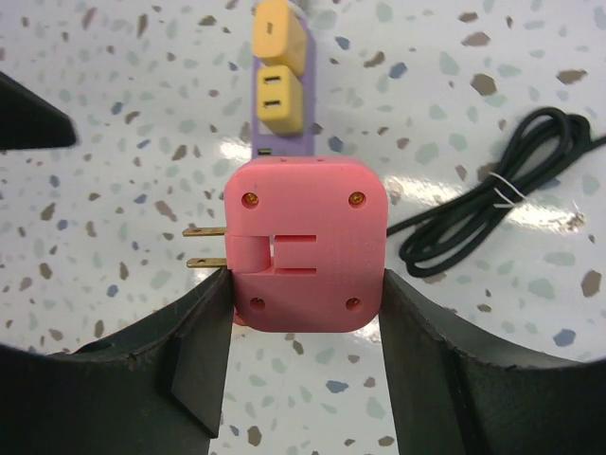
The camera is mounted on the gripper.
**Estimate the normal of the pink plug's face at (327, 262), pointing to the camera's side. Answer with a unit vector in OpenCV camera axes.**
[-0.06, 0.33, -0.94]

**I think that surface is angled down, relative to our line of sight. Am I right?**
yes

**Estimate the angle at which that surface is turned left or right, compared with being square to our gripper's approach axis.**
left by 2 deg

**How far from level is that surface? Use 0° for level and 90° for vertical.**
24 deg

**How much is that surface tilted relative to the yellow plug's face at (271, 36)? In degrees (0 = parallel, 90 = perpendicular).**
26 deg

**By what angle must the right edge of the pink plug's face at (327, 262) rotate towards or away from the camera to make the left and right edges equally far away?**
0 deg

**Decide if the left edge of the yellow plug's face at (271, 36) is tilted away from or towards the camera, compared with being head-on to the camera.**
away

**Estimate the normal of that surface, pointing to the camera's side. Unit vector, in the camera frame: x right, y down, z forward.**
[-0.32, -0.04, -0.95]

